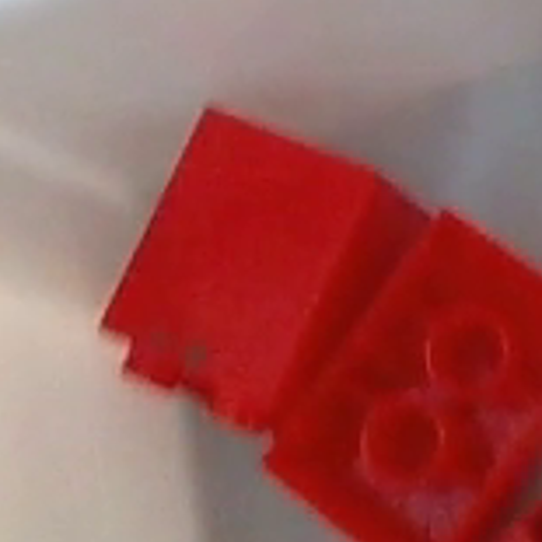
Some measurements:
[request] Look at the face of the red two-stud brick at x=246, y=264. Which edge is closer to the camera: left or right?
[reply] right
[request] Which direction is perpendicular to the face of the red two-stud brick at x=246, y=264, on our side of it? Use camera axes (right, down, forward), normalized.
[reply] [-0.37, -0.15, -0.92]
